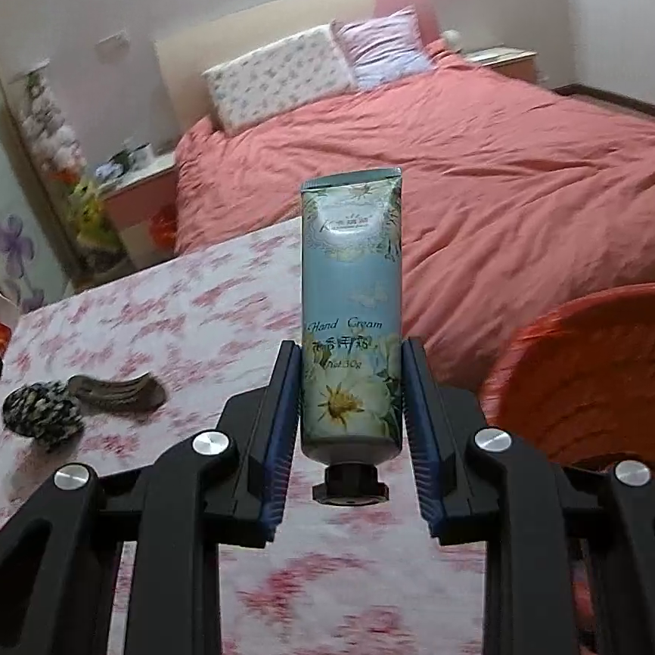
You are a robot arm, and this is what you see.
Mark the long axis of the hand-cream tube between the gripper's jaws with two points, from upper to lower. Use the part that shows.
(353, 168) and (349, 504)
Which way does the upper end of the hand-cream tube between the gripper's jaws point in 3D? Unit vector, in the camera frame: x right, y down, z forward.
[0.04, -0.91, 0.40]
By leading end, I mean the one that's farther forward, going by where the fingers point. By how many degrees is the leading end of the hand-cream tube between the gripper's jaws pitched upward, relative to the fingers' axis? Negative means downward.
40
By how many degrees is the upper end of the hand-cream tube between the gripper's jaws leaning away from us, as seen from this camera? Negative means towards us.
26
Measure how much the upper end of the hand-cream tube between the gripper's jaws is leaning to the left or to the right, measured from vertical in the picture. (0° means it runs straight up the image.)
1 degree to the right
